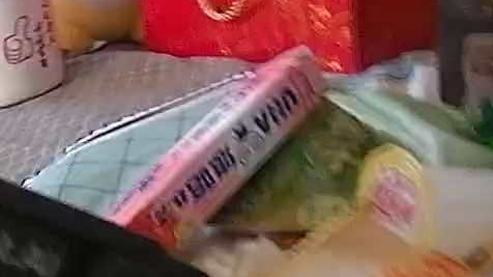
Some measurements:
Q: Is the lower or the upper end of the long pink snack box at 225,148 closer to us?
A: lower
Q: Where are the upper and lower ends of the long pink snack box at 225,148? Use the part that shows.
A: 317,57 and 136,243
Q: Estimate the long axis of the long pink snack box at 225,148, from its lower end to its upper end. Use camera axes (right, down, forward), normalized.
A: [0.59, -0.61, 0.53]
